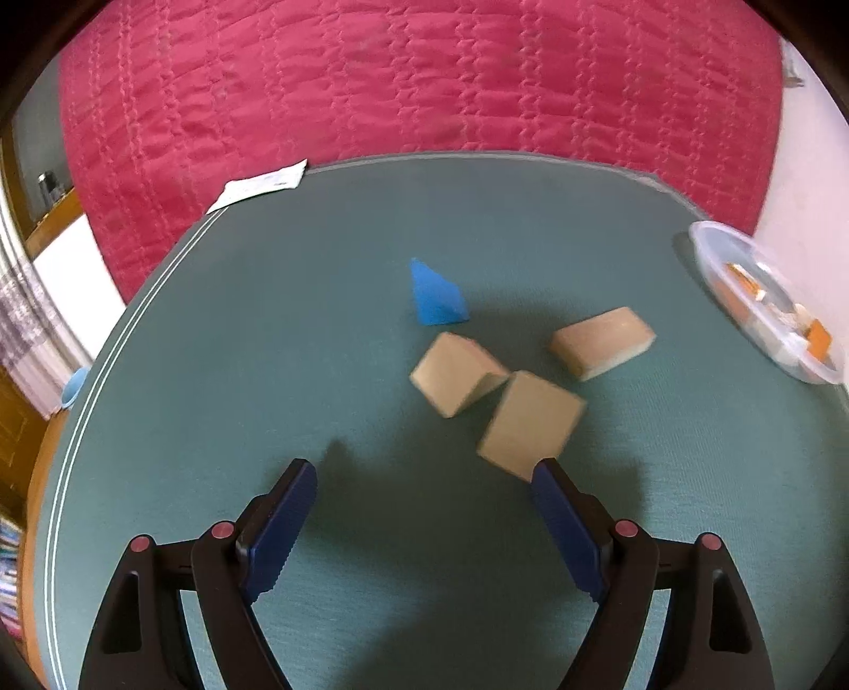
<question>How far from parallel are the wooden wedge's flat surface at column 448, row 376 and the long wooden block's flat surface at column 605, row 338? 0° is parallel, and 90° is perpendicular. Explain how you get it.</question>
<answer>Normal (right, down, forward): x=-0.62, y=-0.12, z=-0.78
Other normal: x=-0.03, y=-0.62, z=-0.78
Result: 46 degrees</answer>
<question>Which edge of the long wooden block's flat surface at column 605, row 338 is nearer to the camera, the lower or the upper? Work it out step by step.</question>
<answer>Normal (right, down, forward): x=-0.03, y=-0.62, z=-0.78
Result: The lower edge</answer>
